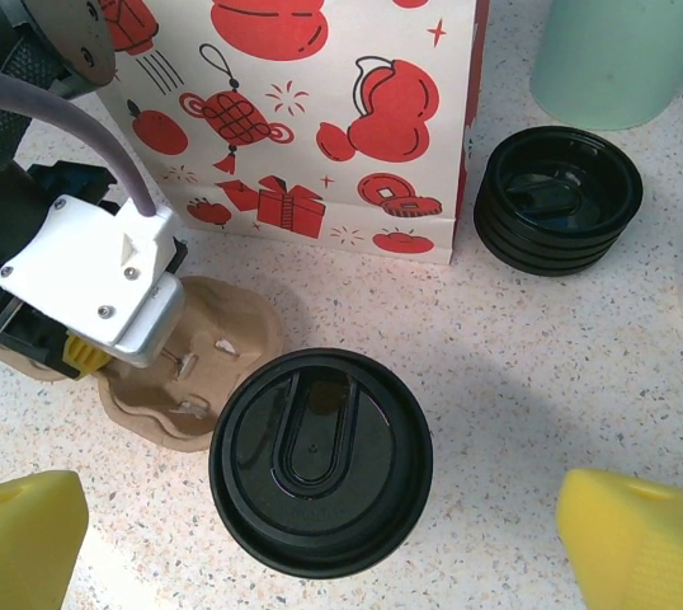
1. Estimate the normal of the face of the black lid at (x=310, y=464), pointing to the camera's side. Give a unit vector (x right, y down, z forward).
[-0.11, -0.45, -0.89]
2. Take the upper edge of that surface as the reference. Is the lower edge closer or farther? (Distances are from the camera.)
Closer.
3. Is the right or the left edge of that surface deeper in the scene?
Left.
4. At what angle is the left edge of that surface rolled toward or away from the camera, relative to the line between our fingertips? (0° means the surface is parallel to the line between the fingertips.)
Away by 8°.
